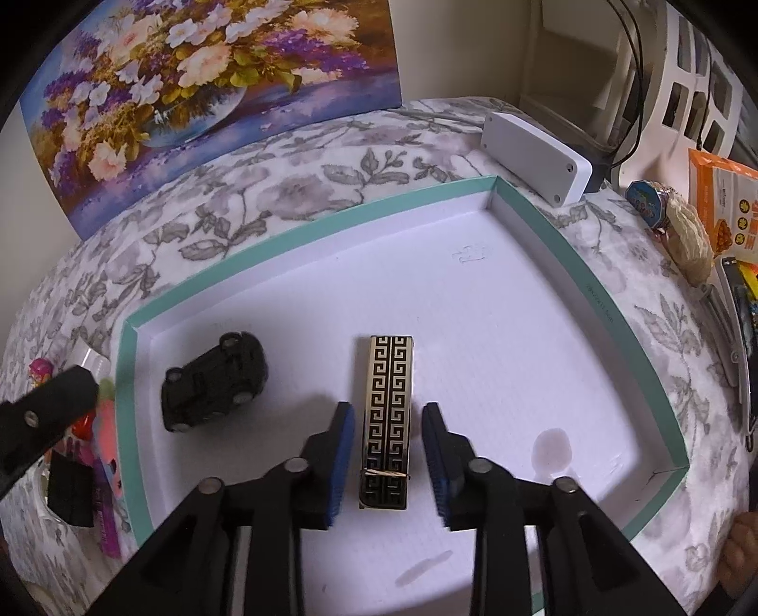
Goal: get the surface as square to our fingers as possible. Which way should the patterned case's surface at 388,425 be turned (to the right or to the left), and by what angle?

turn it right by 2°

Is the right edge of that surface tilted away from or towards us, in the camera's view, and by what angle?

0°

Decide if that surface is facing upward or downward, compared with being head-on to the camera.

up

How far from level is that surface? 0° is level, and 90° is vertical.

3°

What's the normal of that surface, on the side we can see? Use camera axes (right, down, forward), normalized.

x=-0.04, y=-0.53, z=-0.85

